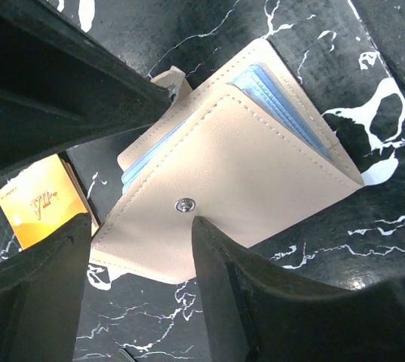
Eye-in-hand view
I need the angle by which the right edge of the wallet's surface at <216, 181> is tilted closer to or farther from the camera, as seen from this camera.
farther from the camera by 10 degrees
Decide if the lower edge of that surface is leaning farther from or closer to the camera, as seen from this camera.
farther from the camera
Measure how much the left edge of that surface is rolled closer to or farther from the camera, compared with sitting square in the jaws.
farther from the camera by 2 degrees
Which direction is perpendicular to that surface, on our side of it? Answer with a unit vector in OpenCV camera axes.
x=0.11, y=0.59, z=-0.80
